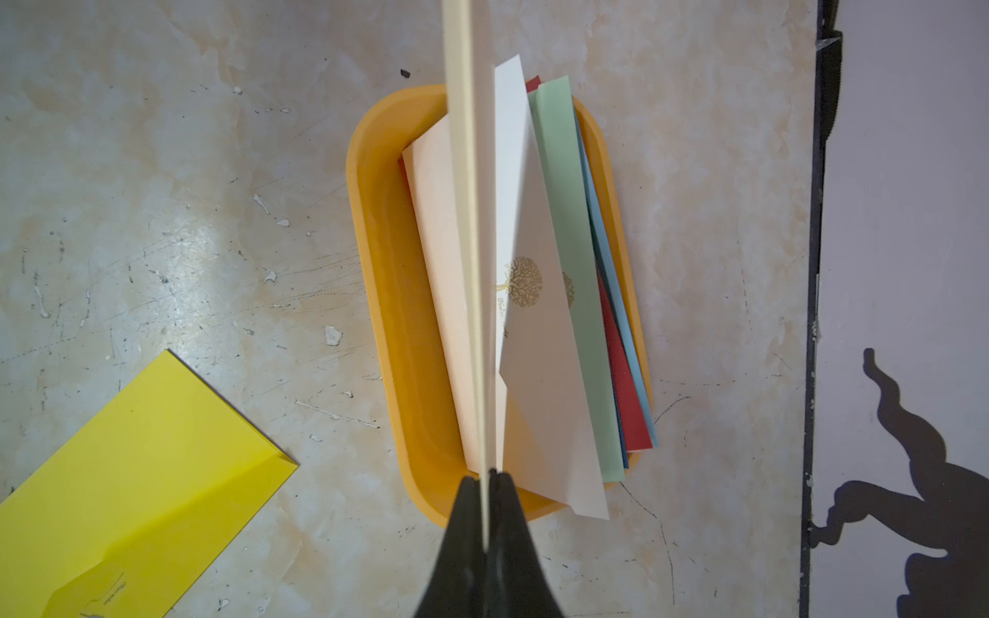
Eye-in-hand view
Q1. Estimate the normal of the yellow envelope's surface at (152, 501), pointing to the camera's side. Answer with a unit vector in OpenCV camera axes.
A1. x=0.26, y=-0.01, z=-0.96

